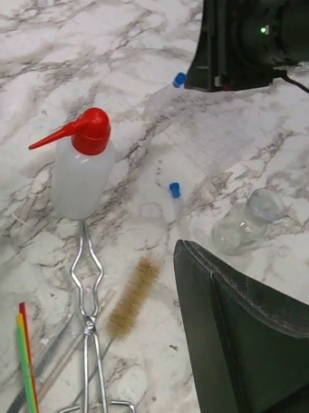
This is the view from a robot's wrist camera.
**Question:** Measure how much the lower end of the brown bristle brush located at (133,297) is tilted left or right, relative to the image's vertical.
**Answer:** 26 degrees left

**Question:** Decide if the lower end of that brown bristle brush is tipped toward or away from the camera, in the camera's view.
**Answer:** Toward

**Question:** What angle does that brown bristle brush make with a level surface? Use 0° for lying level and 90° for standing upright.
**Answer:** 1 degree

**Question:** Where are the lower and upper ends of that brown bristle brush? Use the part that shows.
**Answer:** (113,337) and (152,258)

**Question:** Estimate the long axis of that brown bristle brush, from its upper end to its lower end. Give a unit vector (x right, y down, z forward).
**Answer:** [-0.38, 0.73, -0.56]

